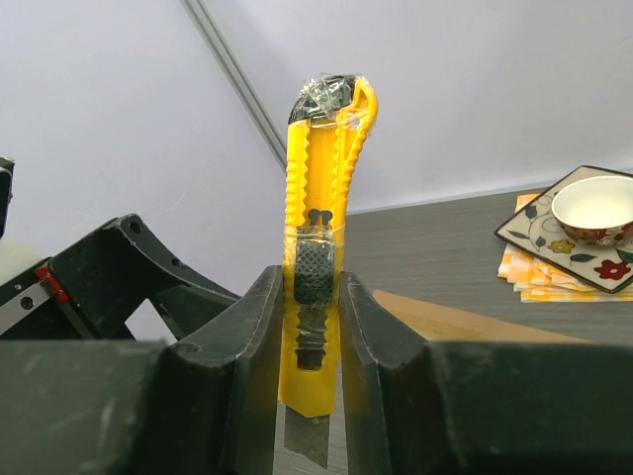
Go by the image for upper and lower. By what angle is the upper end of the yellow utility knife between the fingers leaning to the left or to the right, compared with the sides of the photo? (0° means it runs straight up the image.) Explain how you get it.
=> Ends: upper 323,72; lower 305,417
Result: To the right by 3°
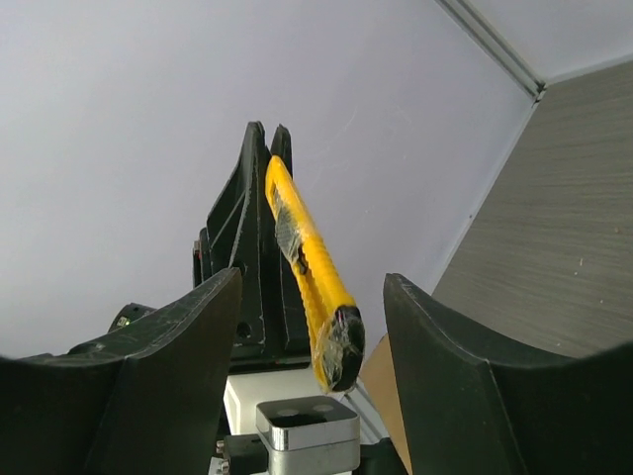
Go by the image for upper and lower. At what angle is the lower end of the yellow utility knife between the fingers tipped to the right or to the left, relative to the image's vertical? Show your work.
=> Ends: lower 356,387; upper 268,157
Result: To the right by 21°
